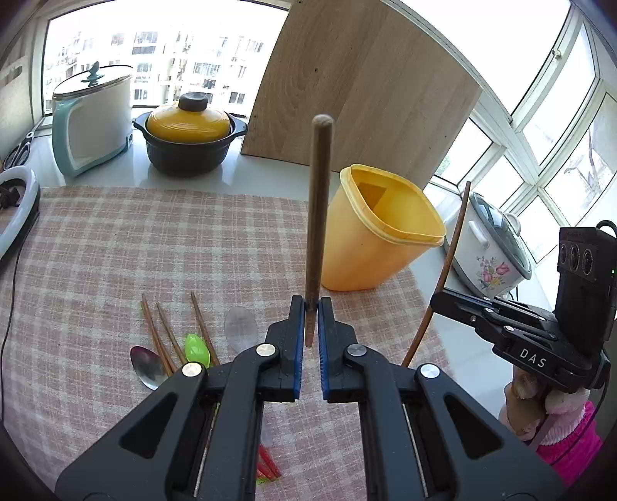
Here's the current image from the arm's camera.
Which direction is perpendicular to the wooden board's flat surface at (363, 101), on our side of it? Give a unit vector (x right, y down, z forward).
x=0.28, y=0.74, z=-0.61
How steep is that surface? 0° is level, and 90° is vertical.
83 degrees
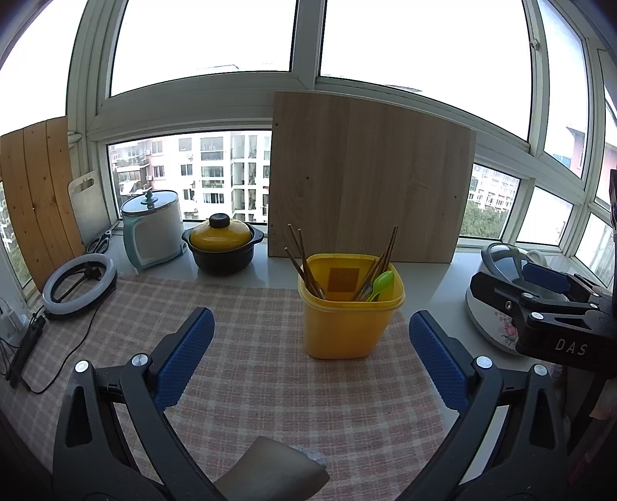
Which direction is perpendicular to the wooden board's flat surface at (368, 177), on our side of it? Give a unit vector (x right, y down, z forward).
x=0.04, y=0.41, z=-0.91
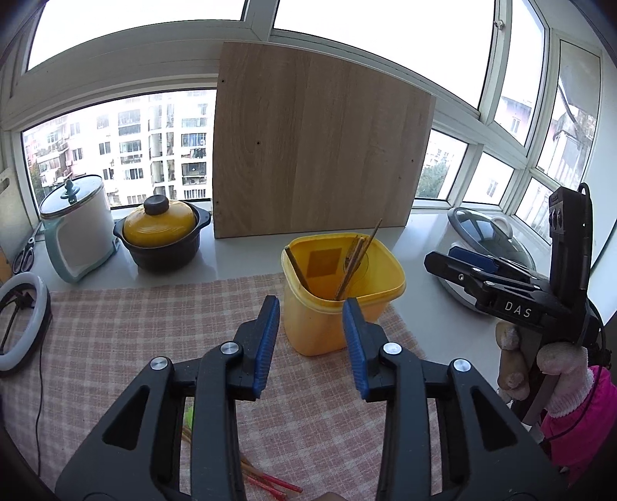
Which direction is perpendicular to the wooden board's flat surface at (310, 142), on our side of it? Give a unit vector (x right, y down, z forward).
x=0.36, y=0.53, z=-0.77
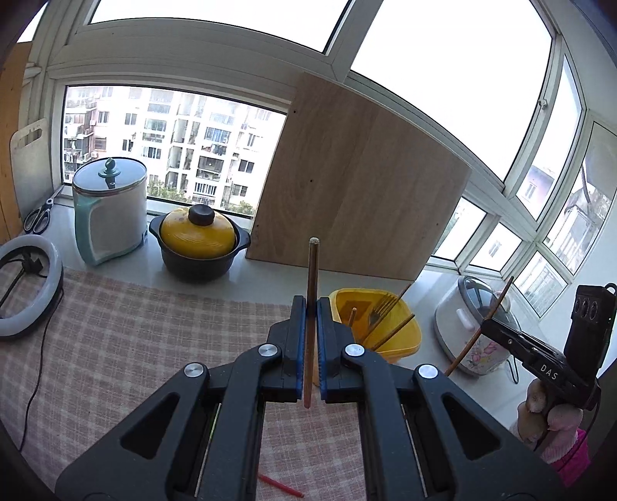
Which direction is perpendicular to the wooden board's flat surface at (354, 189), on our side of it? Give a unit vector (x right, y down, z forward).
x=0.25, y=0.53, z=-0.81
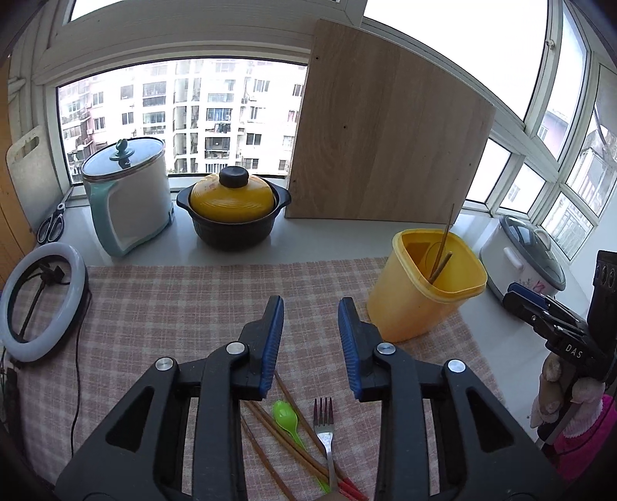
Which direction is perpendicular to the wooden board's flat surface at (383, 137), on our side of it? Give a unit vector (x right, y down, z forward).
x=0.26, y=0.61, z=-0.75
